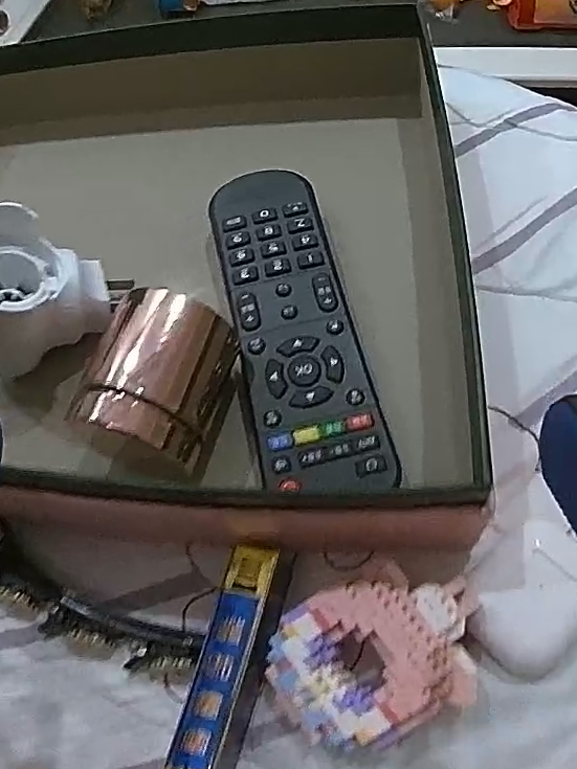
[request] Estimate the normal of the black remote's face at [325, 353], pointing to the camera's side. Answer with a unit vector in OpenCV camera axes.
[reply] (-0.09, -0.44, -0.90)
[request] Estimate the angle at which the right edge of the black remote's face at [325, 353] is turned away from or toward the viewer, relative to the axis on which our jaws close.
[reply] 7° toward the viewer
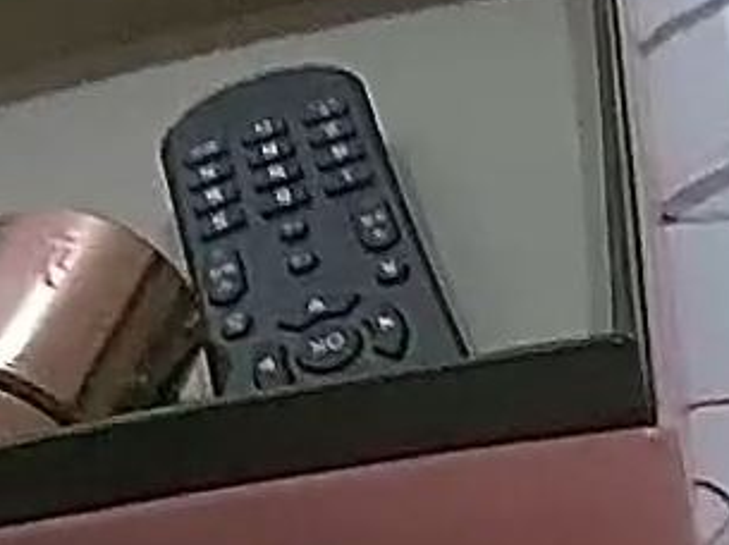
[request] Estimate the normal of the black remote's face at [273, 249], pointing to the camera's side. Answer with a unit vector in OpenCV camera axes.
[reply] (-0.27, -0.75, -0.61)
